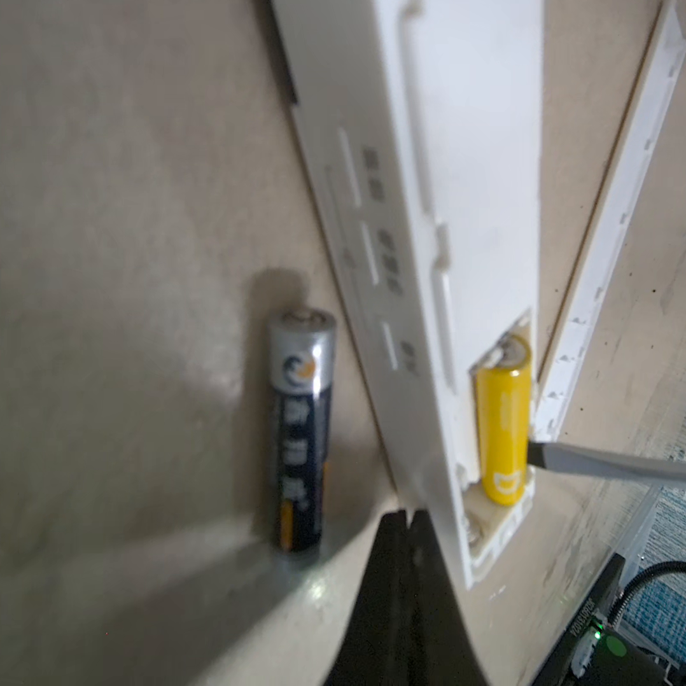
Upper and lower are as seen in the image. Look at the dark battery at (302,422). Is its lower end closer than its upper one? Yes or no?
no
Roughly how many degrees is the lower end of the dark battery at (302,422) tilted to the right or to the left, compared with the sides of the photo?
0 deg
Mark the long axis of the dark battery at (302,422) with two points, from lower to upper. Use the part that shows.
(300,552) and (302,307)
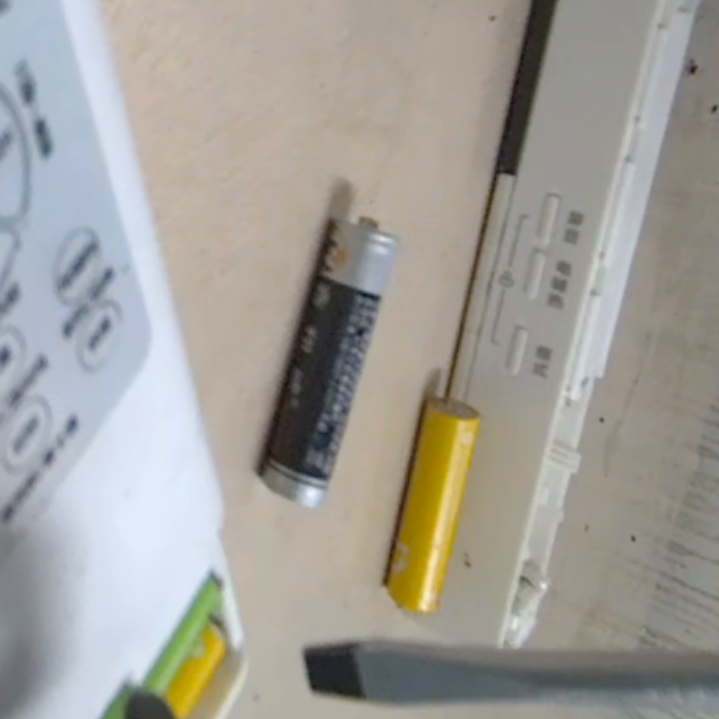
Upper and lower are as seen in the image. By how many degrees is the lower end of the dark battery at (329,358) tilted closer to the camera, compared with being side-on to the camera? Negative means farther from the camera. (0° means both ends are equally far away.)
-7
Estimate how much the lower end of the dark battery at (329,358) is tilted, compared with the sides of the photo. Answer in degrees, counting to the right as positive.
-16
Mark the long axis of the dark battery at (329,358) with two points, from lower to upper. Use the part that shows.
(289,499) and (368,219)
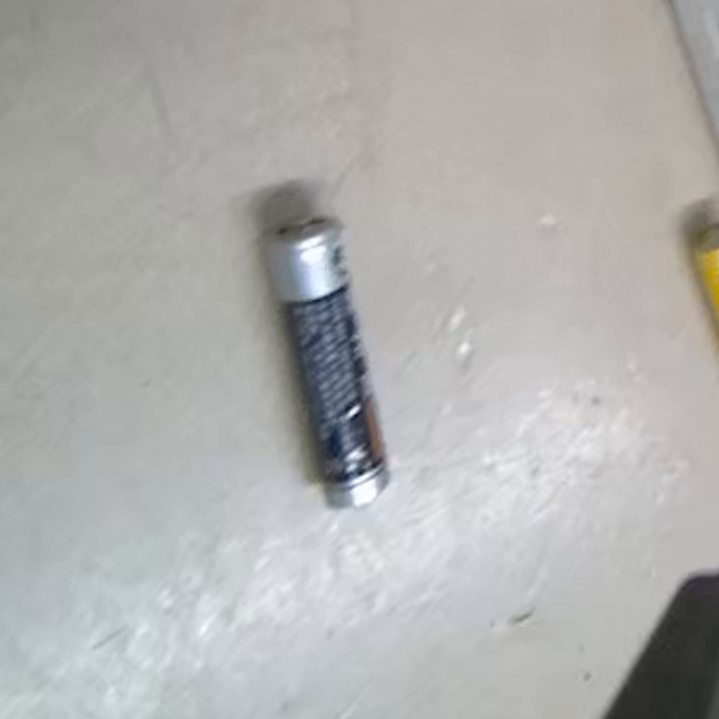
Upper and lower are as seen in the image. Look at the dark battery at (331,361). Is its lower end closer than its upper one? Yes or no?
no
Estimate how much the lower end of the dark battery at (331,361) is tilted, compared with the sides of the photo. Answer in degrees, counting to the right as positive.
11
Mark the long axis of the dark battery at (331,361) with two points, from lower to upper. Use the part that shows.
(359,505) and (303,220)
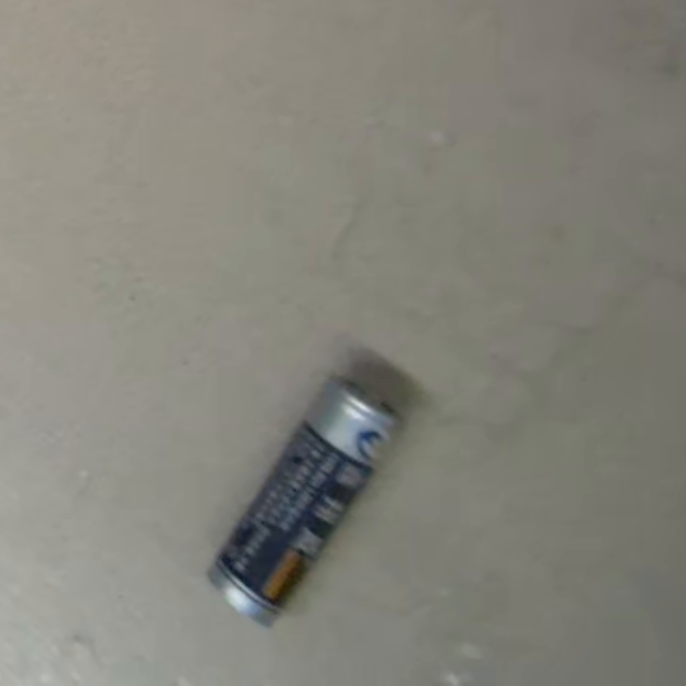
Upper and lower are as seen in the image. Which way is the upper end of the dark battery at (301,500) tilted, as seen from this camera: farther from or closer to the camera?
closer
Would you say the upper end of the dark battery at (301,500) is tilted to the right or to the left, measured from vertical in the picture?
right
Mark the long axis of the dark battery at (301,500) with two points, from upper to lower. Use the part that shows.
(367,393) and (235,607)
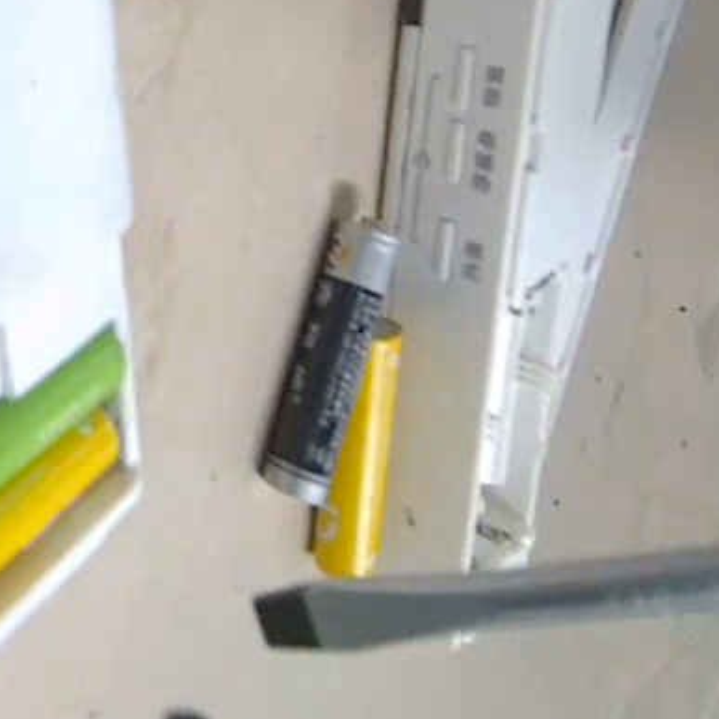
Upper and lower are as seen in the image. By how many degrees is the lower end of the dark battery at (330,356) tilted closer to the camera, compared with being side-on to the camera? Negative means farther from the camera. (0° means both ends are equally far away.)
0
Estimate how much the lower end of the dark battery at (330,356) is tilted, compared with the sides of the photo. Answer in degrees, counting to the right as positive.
-17
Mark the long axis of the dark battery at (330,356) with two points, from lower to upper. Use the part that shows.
(287,494) and (372,220)
